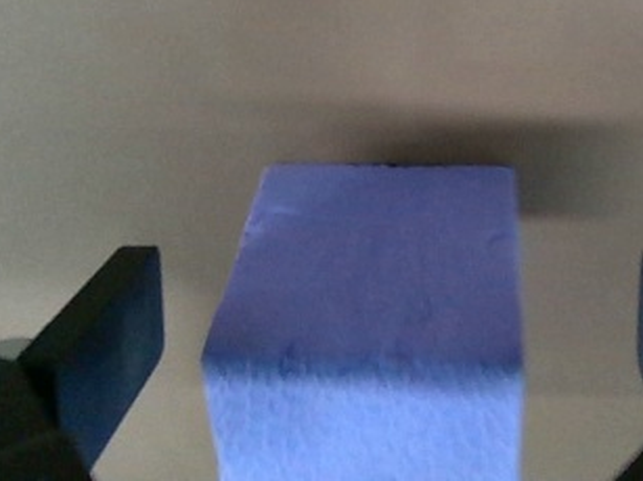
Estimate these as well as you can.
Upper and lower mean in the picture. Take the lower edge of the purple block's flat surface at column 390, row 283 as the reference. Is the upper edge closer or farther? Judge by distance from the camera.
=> Farther
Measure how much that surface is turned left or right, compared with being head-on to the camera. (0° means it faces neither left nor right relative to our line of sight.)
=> Left by 2°
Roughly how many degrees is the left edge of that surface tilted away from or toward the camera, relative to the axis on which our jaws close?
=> Toward by 2°
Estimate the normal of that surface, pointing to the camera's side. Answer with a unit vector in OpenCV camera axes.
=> [-0.06, -0.77, -0.64]
